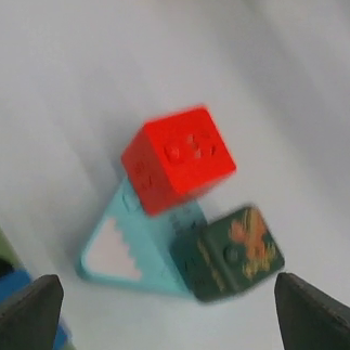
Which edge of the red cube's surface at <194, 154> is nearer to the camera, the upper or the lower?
Lower
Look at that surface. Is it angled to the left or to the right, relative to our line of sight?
Right
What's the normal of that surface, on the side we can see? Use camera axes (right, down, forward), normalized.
(0.34, -0.33, -0.88)
